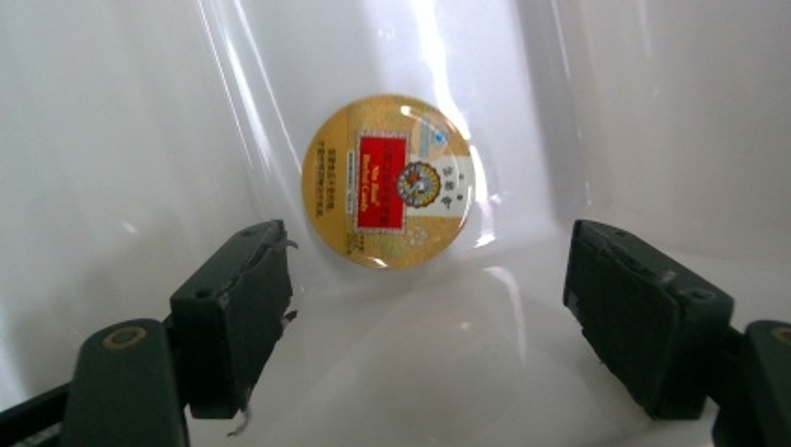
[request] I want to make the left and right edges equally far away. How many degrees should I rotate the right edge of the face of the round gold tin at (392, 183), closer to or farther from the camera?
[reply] turn it 2 deg closer to the camera
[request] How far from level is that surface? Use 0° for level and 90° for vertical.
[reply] 1 deg
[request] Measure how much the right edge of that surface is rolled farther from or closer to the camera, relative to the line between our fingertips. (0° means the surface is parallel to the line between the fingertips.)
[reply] 2 deg farther
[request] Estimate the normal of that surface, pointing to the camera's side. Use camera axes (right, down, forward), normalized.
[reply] (0.03, 0.16, -0.99)
